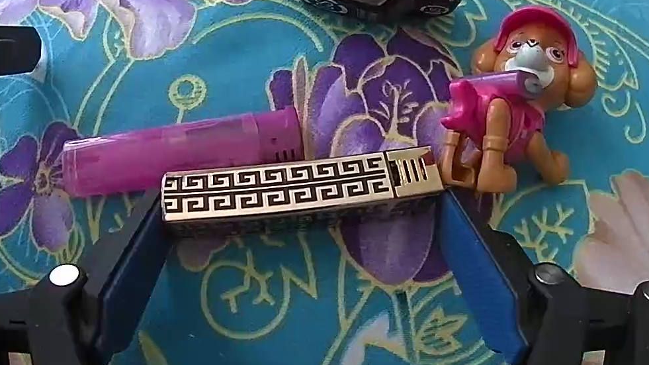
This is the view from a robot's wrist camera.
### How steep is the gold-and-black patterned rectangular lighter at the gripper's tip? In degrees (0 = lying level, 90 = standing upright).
2 degrees

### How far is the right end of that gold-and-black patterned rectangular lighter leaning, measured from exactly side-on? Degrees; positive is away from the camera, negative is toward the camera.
5

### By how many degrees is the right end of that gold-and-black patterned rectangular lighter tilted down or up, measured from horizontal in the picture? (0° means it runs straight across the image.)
up by 7 degrees

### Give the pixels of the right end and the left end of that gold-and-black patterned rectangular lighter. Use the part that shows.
column 440, row 169 and column 160, row 203

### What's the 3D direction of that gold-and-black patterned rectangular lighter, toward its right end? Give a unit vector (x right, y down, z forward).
(0.98, -0.13, 0.14)

